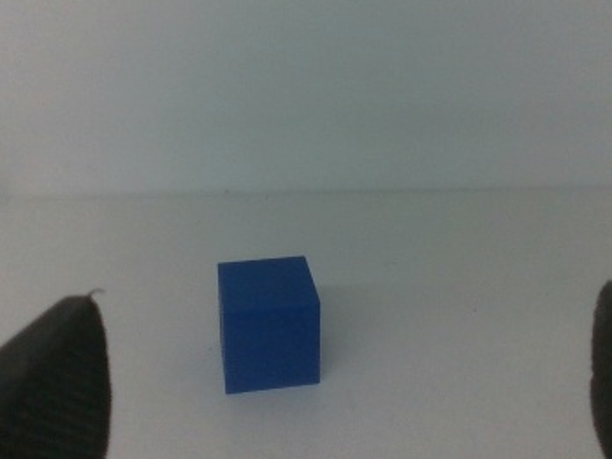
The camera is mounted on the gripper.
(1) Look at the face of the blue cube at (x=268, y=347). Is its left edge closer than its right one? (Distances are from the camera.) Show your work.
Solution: Normal (right, down, forward): (0.18, 0.54, -0.82)
Result: Yes
